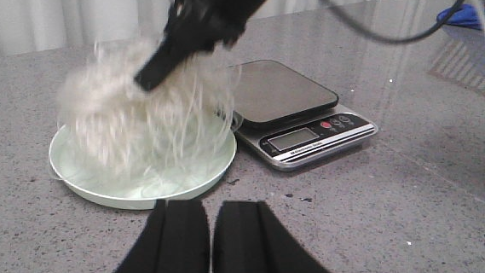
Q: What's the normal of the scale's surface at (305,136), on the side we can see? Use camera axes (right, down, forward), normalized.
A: (0.11, -0.81, -0.58)
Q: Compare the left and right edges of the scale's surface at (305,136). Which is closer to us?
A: Left
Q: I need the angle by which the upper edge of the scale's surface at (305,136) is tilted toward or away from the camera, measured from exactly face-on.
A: Away by 55 degrees
